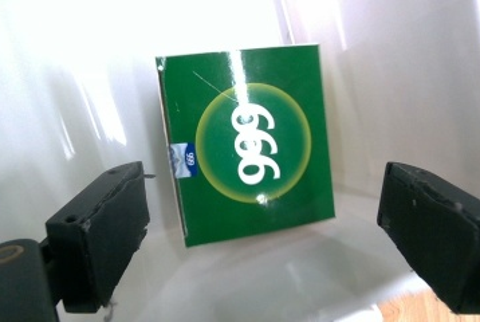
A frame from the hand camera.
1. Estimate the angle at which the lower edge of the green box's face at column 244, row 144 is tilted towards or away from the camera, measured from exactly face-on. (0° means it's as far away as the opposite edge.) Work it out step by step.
Normal (right, down, forward): x=0.19, y=0.09, z=-0.98
Result: Away by 2 deg.
